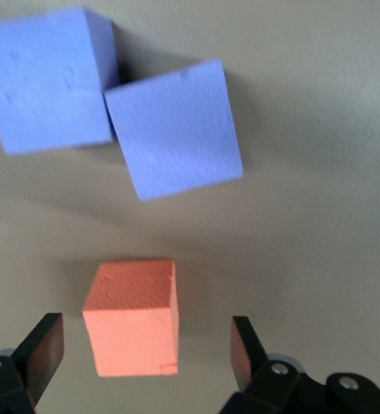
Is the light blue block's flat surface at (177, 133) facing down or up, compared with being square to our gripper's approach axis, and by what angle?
down by 18°
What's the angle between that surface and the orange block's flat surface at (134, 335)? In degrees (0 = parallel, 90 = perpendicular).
1°
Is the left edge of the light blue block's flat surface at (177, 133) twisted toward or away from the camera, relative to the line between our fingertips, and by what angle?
away by 1°
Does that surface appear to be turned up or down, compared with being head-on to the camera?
down
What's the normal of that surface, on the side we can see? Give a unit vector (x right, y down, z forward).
[0.04, 0.39, -0.92]
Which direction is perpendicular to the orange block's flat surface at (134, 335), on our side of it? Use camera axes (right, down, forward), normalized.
[0.02, 0.39, -0.92]
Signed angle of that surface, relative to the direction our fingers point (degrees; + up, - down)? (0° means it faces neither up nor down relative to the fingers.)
-18
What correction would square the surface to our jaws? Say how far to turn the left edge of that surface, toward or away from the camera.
turn it toward the camera by 2°
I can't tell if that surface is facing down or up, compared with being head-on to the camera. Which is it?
down
